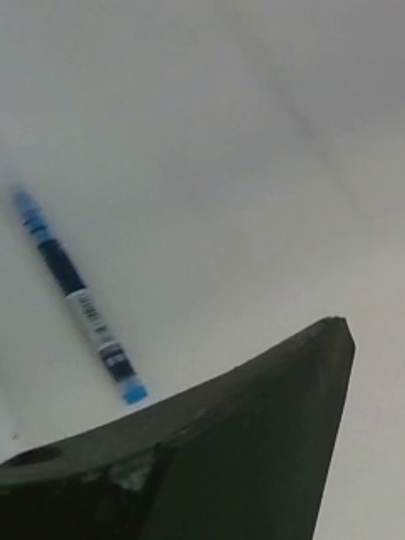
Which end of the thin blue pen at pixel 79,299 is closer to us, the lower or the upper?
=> The lower end.
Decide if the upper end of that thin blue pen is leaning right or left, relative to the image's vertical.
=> Left.
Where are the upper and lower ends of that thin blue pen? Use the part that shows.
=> 13,189 and 139,401
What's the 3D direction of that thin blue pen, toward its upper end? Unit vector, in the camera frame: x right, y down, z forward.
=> (-0.46, -0.85, 0.27)
